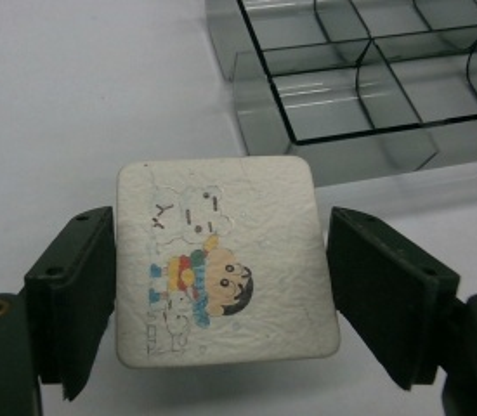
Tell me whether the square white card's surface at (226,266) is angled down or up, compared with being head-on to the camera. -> up
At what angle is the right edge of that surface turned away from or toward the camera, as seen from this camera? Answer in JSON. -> {"direction": "away", "degrees": 6}
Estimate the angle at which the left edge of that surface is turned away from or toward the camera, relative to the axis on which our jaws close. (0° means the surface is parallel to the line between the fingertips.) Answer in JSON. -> {"direction": "none", "degrees": 0}
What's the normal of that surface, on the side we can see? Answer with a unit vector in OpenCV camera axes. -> (0.13, -0.30, -0.94)
